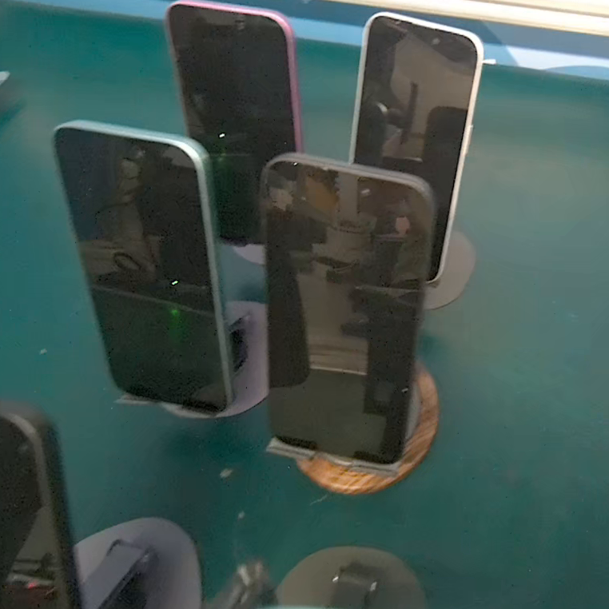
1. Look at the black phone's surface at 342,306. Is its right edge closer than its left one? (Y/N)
Y
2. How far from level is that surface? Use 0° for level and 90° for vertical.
67 deg
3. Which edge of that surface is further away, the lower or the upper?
the lower edge
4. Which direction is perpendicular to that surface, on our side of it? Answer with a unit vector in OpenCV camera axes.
x=-0.36, y=0.49, z=-0.79
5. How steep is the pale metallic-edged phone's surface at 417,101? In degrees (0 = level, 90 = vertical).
61 deg
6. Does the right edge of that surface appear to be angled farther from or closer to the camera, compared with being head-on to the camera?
closer to the camera
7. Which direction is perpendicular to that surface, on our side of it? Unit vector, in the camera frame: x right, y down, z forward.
x=-0.47, y=0.37, z=-0.80
